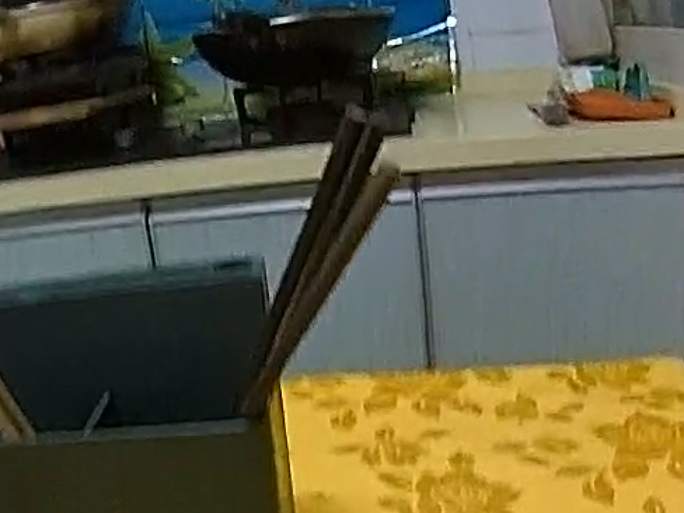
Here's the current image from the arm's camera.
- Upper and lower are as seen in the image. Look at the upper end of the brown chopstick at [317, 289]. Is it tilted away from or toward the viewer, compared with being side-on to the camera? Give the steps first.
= Ends: upper [390, 162]; lower [243, 415]
Axis, lower to upper (right, down, forward): x=0.43, y=-0.74, z=-0.52
Result: Toward
